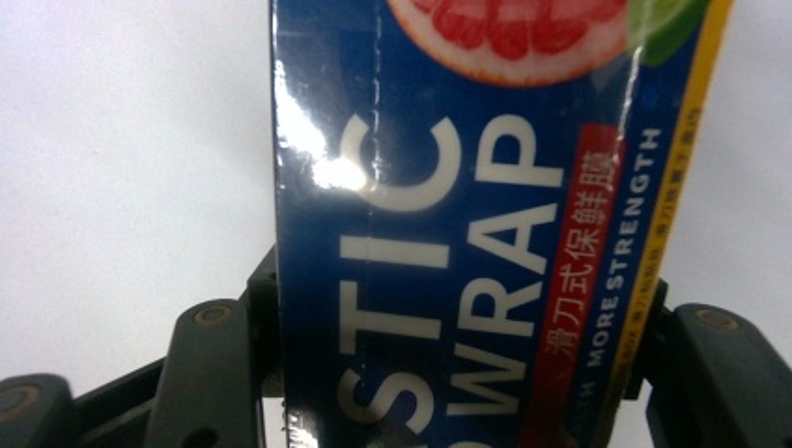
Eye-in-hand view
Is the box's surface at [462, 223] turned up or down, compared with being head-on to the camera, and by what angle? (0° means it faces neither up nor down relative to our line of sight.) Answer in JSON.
{"direction": "down", "degrees": 21}
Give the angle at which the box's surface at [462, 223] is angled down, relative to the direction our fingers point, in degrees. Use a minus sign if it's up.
3
